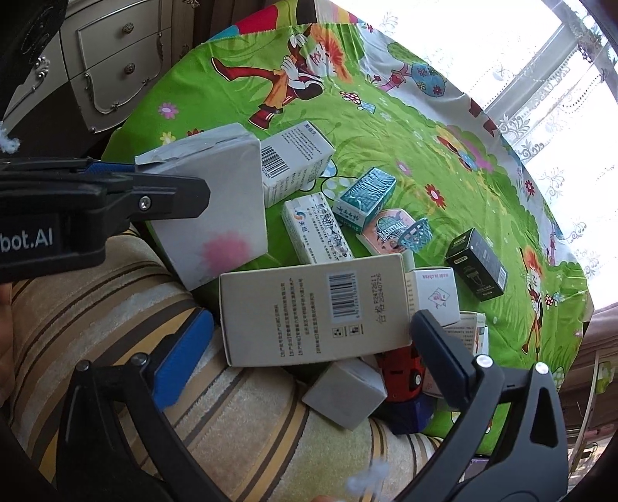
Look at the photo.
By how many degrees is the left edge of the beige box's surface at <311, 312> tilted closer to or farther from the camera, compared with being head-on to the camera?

farther from the camera by 5°

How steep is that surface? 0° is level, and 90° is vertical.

26°

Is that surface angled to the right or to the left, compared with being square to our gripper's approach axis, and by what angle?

to the left by 5°

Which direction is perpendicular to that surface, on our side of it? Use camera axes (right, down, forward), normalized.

(-0.09, -0.12, -0.99)

